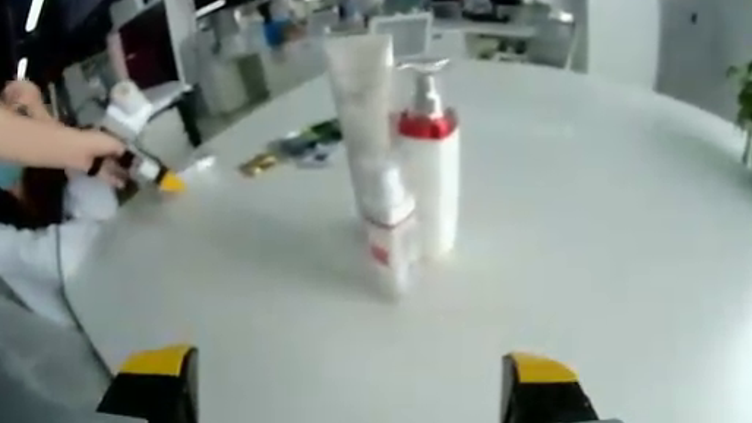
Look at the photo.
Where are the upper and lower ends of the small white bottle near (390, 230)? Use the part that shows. (381, 163) and (398, 297)
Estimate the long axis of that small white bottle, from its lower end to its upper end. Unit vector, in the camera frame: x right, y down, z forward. (-0.13, -0.84, -0.52)
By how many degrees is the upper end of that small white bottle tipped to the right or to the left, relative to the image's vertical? 7° to the left
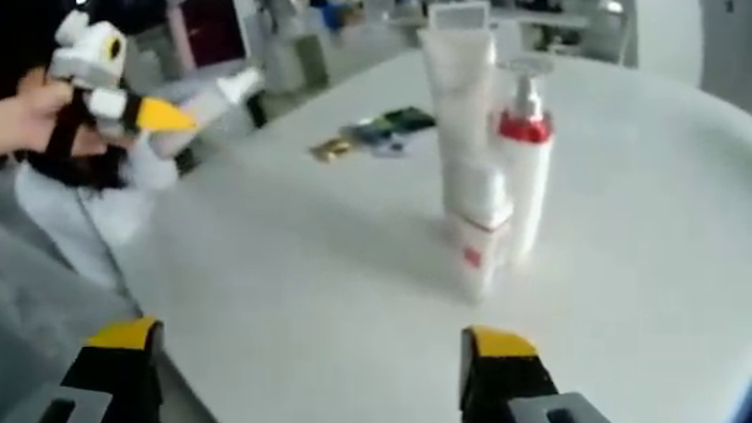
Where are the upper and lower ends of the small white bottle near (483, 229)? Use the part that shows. (483, 159) and (476, 299)
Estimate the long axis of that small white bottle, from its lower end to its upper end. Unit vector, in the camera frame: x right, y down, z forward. (-0.15, -0.86, -0.48)
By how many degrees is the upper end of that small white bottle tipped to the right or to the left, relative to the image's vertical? 3° to the right
